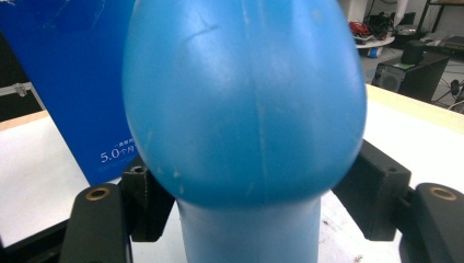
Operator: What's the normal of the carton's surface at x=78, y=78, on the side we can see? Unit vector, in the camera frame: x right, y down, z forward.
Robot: [0.48, 0.45, -0.76]
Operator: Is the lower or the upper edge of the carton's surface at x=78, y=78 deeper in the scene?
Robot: lower
